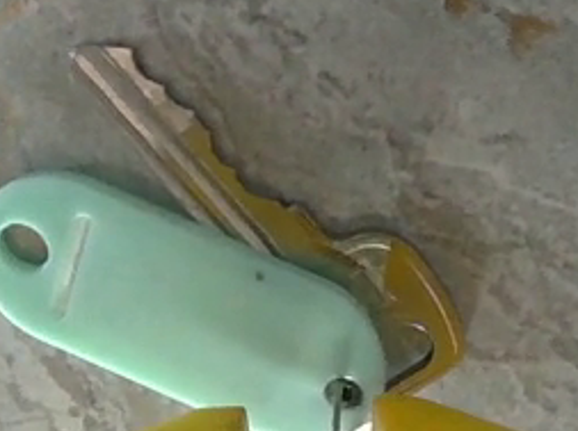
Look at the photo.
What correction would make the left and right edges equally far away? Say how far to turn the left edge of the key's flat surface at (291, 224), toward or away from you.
turn it toward me by 7 degrees
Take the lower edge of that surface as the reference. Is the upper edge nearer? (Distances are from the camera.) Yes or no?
yes
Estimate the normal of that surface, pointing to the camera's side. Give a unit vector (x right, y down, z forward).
(-0.12, 0.40, -0.91)
